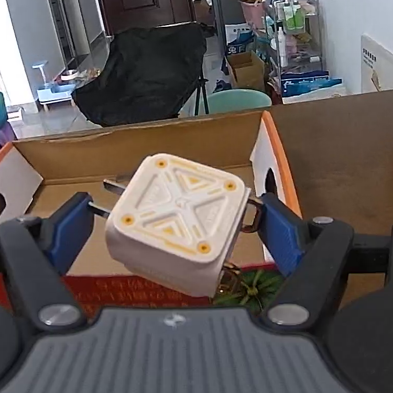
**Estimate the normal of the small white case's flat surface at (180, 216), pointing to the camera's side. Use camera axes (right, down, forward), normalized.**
(0.06, -0.61, -0.79)

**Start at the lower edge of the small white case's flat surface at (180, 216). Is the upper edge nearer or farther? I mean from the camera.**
Farther.

